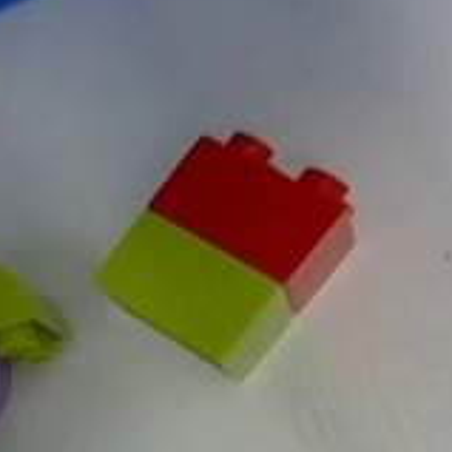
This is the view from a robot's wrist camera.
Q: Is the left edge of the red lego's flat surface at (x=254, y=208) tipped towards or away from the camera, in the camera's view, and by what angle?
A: 4 degrees away from the camera.
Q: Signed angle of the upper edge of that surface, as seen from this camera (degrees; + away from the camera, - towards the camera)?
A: 16
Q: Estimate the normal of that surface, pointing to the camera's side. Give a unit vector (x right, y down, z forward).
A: (-0.08, -0.27, -0.96)
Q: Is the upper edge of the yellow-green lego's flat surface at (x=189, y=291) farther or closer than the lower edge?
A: Farther.
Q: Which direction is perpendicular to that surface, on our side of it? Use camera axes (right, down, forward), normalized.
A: (-0.11, -0.22, -0.97)
